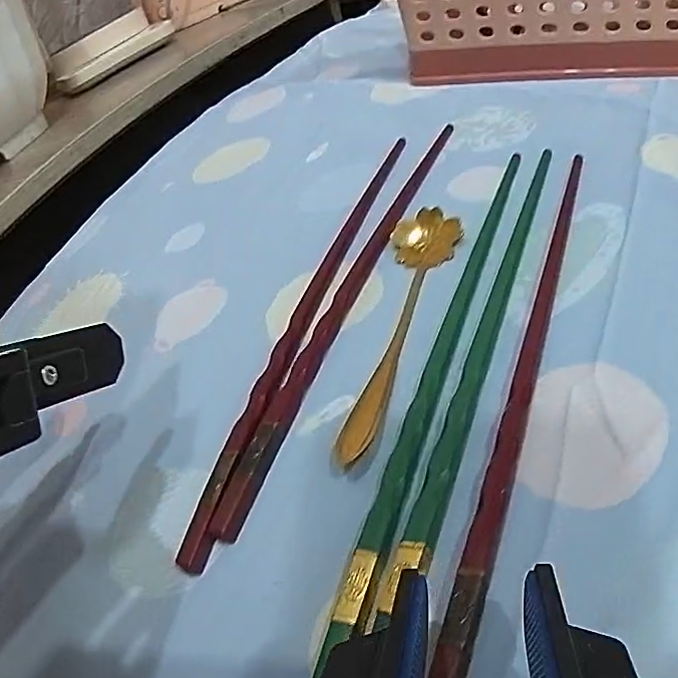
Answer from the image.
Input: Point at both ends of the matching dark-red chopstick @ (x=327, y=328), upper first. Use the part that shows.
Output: (x=452, y=126) and (x=218, y=539)
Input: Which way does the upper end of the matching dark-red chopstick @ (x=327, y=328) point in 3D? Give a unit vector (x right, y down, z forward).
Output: [0.38, -0.70, 0.61]
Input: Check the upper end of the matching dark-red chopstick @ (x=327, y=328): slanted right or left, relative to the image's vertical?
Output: right
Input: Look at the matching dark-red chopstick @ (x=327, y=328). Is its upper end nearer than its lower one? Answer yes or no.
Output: no
